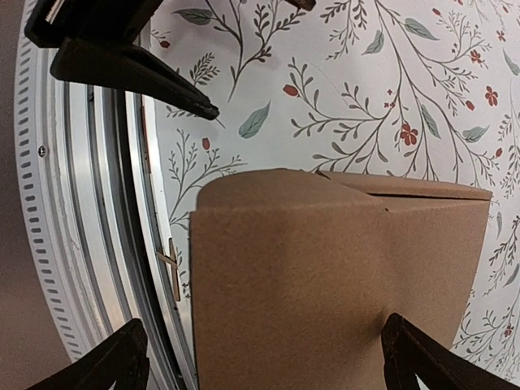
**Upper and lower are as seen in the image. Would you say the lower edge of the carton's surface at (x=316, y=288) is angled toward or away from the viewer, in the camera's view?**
Away from the viewer

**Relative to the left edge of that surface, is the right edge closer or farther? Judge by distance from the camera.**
Farther

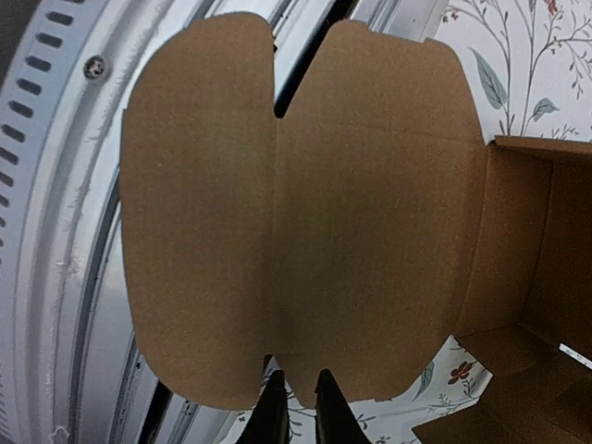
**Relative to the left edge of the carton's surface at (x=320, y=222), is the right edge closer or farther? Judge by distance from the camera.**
Farther

